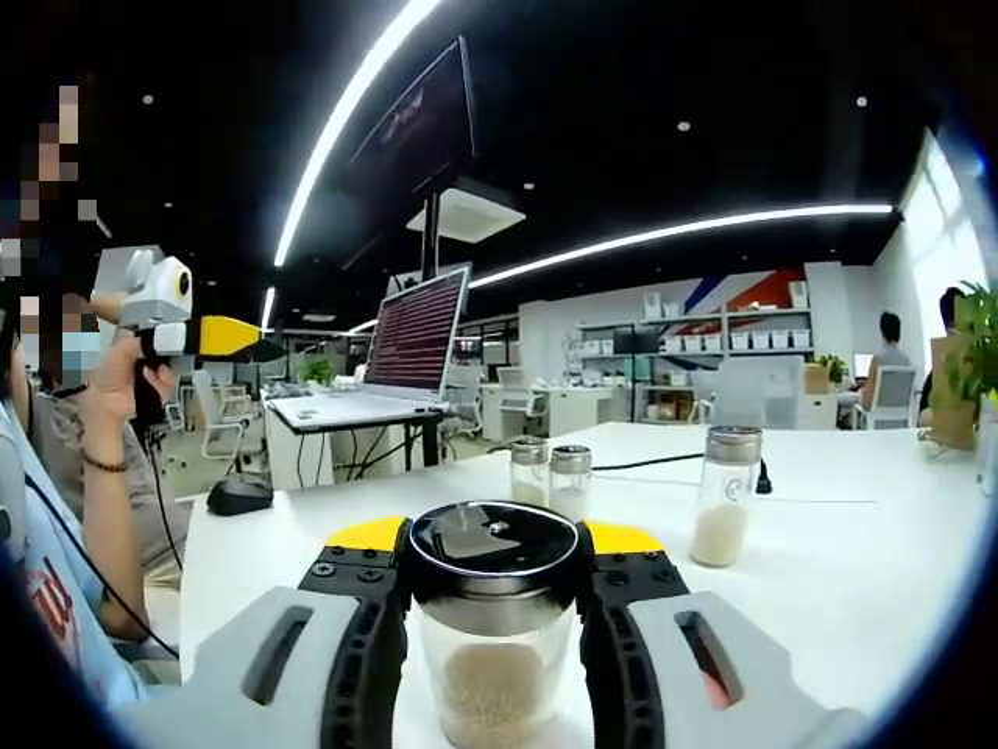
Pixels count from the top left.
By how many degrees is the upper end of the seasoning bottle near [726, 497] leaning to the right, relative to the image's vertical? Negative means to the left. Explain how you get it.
Ends: upper [734, 427]; lower [712, 566]
Result: 9

